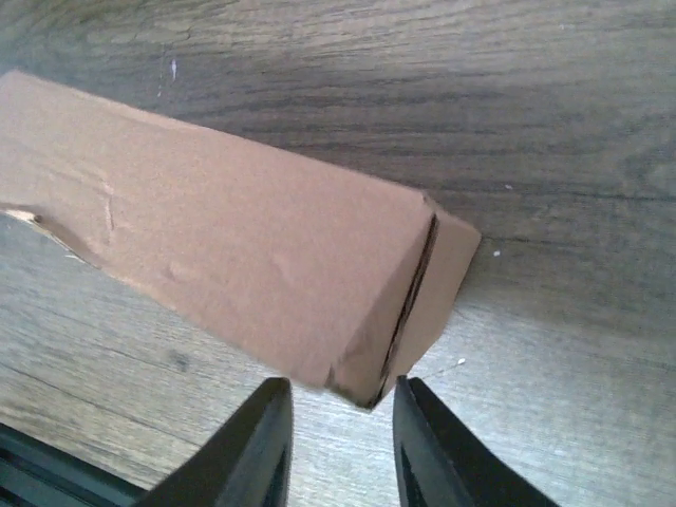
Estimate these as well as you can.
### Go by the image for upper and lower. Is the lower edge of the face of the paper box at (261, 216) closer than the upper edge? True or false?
True

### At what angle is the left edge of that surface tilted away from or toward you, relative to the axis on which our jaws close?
14 degrees away

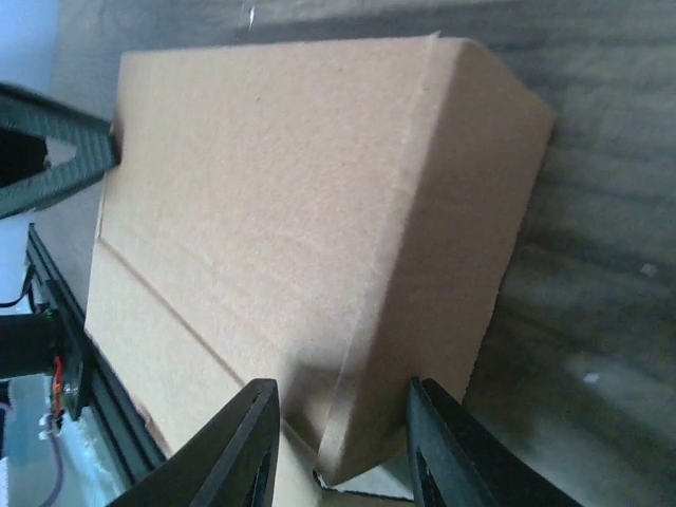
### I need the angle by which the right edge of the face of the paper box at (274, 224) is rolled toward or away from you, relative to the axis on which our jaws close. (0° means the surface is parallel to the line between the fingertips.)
44 degrees toward

